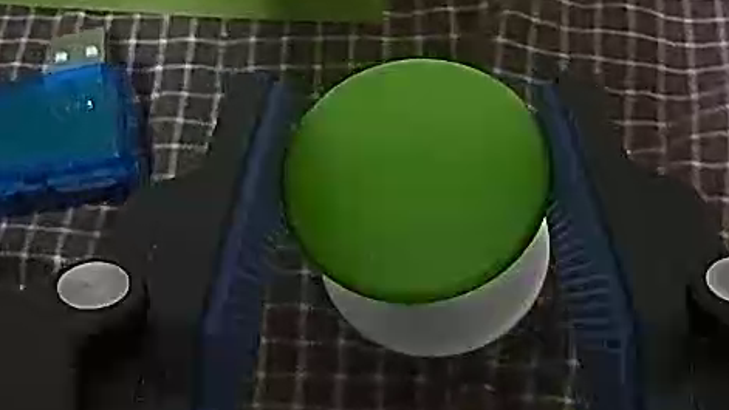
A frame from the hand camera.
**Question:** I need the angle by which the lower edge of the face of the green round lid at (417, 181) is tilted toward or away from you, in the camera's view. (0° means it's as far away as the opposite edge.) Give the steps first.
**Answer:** Normal (right, down, forward): [-0.14, -0.33, -0.93]
Result: Toward by 21 deg.

